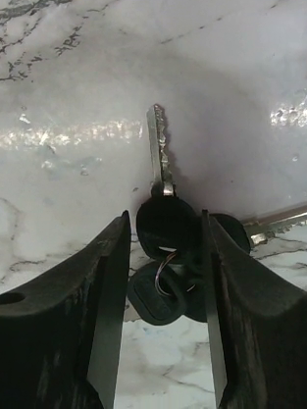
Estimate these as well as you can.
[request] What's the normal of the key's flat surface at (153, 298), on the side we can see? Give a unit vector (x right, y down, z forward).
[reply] (-0.32, 0.35, -0.88)
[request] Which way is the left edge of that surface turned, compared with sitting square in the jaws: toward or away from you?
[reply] Away.
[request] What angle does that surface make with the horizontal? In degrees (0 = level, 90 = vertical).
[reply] 14°.
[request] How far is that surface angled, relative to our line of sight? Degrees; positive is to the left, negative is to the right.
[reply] 22
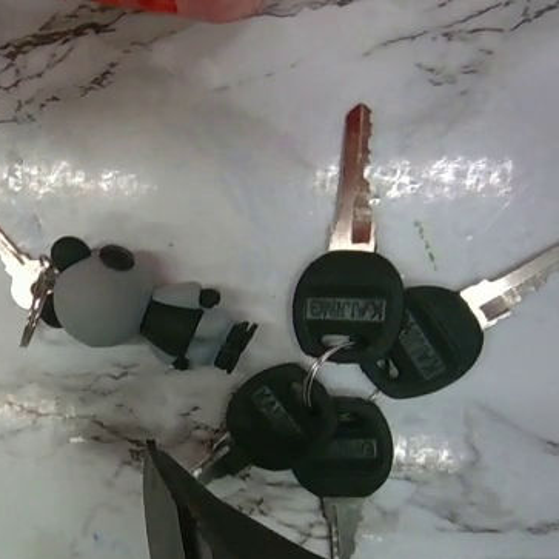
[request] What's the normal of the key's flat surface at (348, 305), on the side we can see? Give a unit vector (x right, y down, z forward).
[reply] (-0.24, 0.00, -0.97)
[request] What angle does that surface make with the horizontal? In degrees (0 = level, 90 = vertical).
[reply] 16°.
